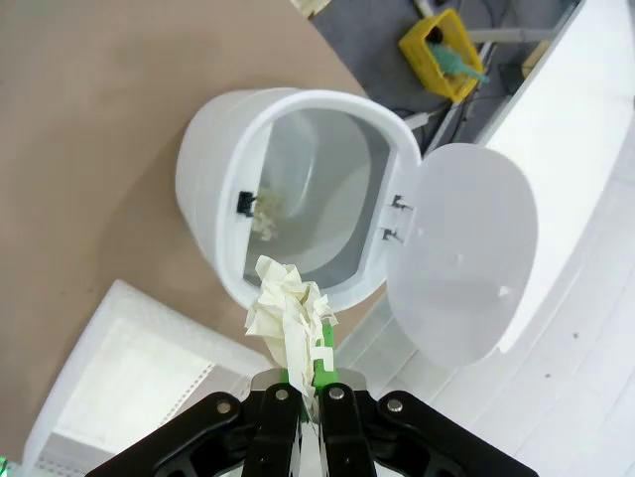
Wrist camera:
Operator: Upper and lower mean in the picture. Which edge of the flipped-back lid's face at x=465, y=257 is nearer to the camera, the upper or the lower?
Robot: The lower edge.
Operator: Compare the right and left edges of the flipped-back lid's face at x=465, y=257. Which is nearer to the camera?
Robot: The right edge.
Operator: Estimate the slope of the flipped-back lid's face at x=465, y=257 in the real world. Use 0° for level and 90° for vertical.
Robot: 74 deg.
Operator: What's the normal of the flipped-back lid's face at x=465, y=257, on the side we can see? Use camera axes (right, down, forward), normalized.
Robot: [-0.94, -0.14, -0.32]
